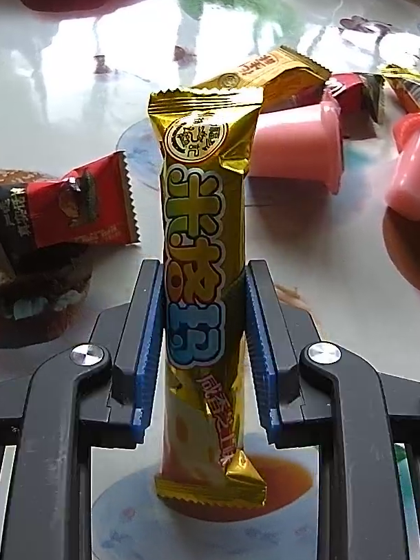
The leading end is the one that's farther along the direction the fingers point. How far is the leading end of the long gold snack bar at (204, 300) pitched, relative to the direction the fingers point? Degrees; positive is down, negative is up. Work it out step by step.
Ends: upper (201, 88); lower (206, 508)
Axis, lower to upper (right, down, forward): x=-0.01, y=-0.98, z=-0.18
Fingers: x=-0.03, y=-0.51, z=0.86
Result: -70

